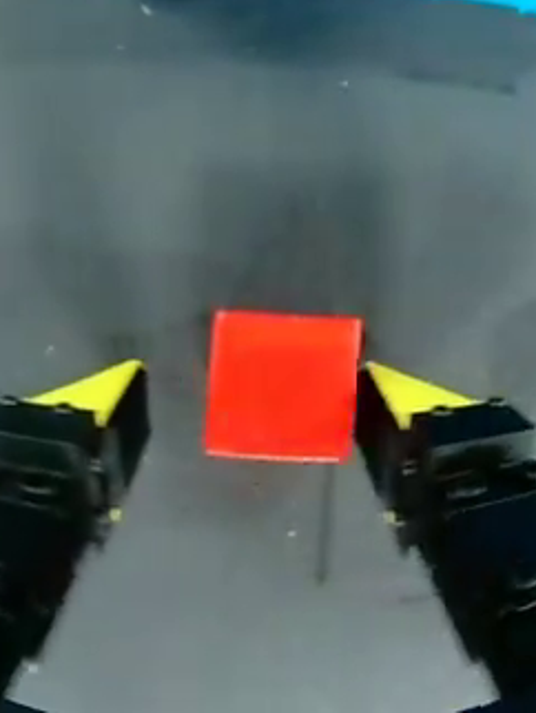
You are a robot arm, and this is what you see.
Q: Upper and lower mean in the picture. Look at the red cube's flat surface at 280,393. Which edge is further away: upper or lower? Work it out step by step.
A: Normal (right, down, forward): [0.02, 0.12, -0.99]
Result: the lower edge
